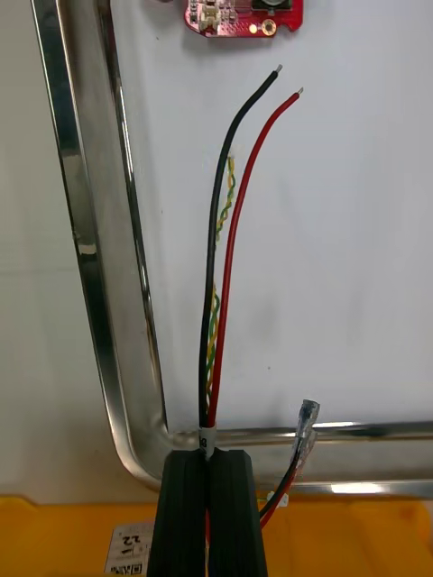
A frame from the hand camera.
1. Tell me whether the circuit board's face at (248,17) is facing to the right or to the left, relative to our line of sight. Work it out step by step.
Normal (right, down, forward): x=0.11, y=0.38, z=-0.92
Result: Right.
